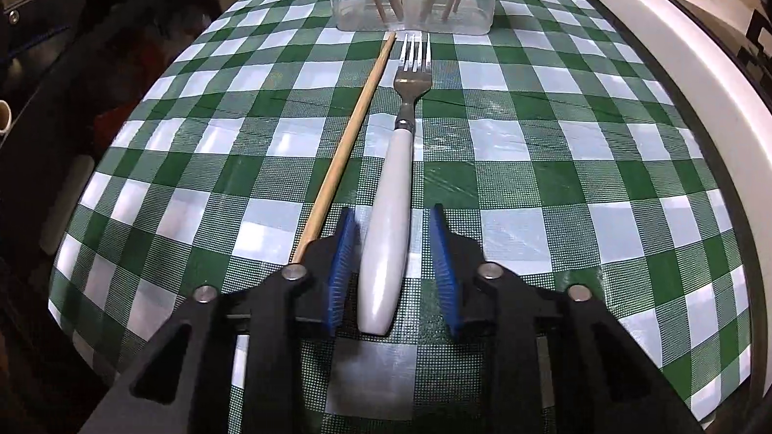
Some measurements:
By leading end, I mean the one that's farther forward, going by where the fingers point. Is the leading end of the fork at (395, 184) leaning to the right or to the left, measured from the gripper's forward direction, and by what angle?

9 degrees right

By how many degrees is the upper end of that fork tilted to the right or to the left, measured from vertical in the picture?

9 degrees right

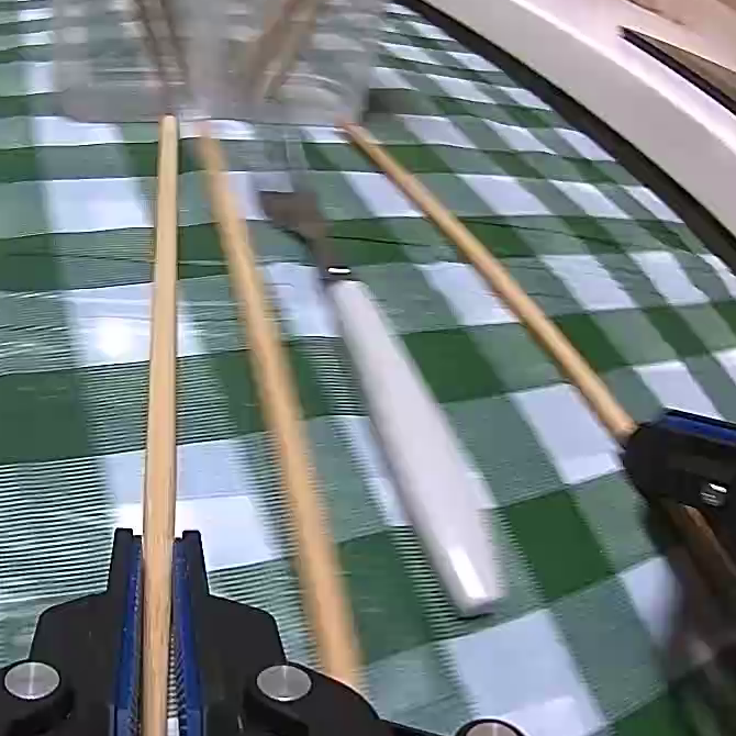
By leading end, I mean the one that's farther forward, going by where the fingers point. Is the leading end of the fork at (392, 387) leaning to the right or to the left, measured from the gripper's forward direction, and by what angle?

7 degrees left

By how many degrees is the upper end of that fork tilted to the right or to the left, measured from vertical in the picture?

26 degrees left

